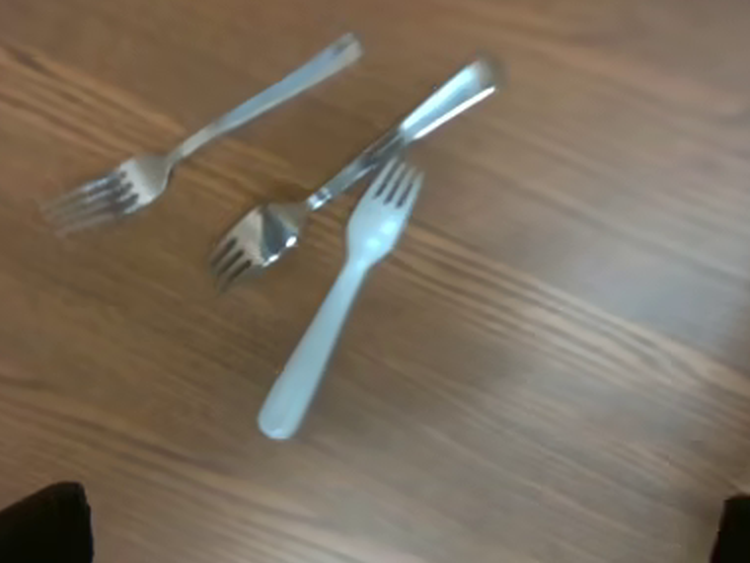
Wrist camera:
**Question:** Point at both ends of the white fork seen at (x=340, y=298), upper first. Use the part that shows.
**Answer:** (x=409, y=163) and (x=270, y=437)

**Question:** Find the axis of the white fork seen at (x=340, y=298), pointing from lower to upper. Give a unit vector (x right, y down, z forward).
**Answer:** (0.45, -0.88, -0.11)

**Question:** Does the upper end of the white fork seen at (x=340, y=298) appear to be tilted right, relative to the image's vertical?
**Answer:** Yes.

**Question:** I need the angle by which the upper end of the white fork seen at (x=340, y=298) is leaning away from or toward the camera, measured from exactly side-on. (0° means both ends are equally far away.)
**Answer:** Toward by 10 degrees.

